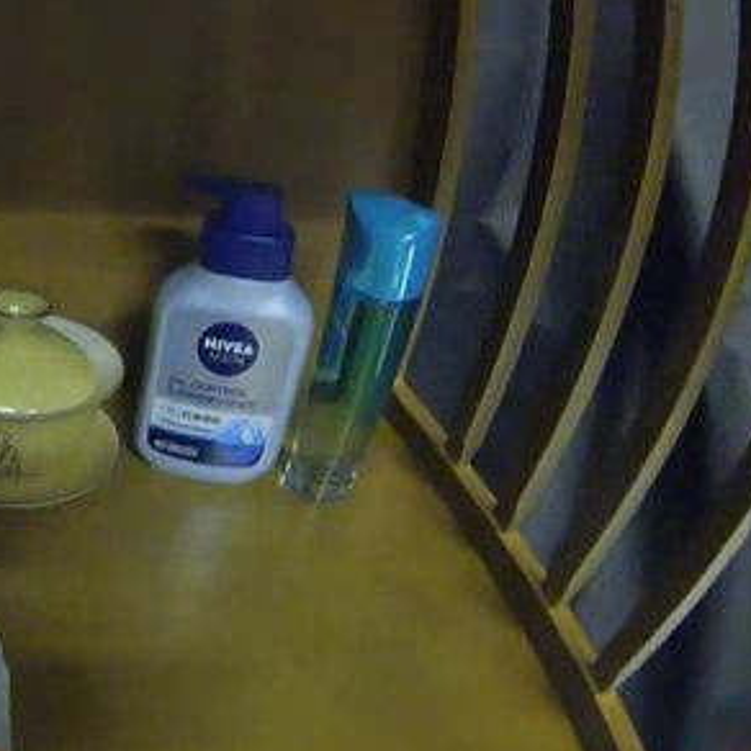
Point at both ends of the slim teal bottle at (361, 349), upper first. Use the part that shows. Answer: (400, 197) and (307, 497)
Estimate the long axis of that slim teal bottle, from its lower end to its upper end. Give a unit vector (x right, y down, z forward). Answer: (0.27, -0.84, -0.48)
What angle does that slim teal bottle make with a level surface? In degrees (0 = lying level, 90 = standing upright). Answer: 89°
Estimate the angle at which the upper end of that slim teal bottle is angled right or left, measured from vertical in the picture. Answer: Right by 17°
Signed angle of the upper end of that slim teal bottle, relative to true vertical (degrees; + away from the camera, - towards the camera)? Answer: 0
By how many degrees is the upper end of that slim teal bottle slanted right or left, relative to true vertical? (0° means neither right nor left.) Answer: Right by 1°
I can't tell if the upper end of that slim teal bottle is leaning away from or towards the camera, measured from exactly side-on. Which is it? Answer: Towards
